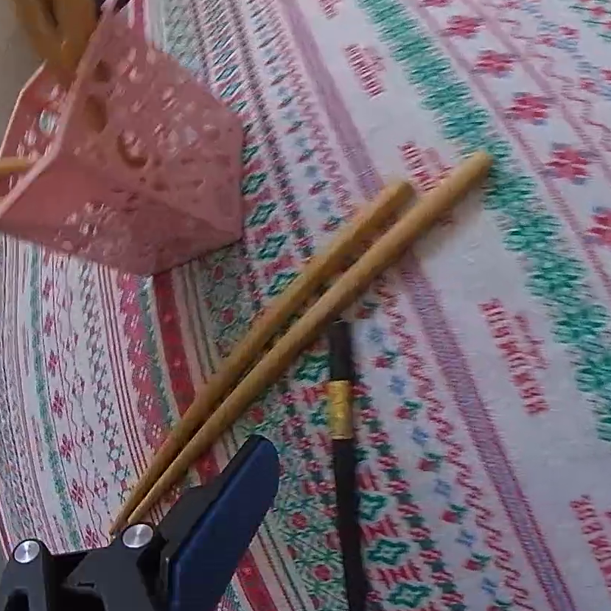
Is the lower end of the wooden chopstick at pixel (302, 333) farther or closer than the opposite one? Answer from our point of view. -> Farther.
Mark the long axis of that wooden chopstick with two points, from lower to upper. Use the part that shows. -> (132, 521) and (491, 157)
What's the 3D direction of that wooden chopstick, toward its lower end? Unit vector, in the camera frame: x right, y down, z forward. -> x=-0.68, y=0.68, z=0.28
